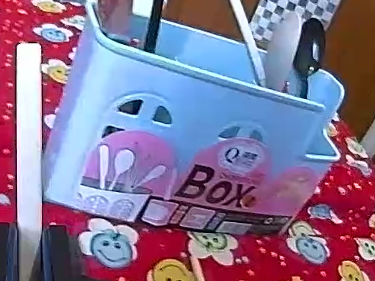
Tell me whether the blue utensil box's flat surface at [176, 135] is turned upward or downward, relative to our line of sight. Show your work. Normal (right, down, forward): (0.24, 0.56, -0.79)
Result: Downward.
